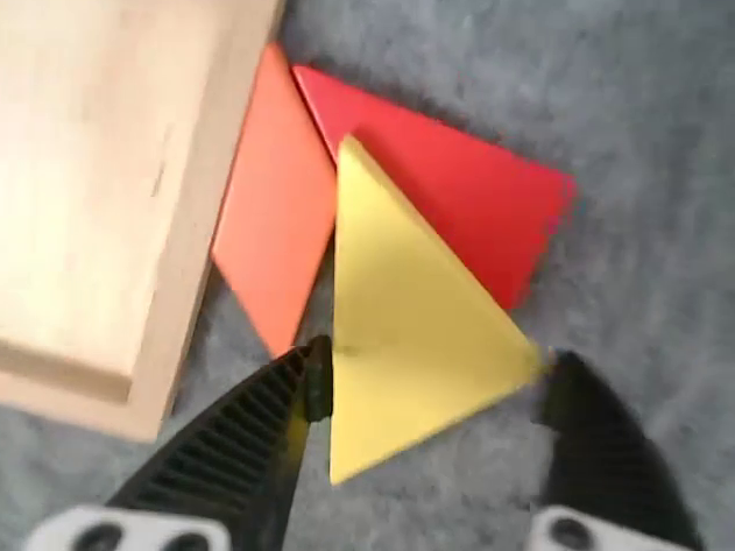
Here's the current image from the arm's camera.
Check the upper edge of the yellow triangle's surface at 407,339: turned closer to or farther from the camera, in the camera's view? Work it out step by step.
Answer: Normal (right, down, forward): [-0.25, 0.43, -0.87]
Result: Closer to the camera
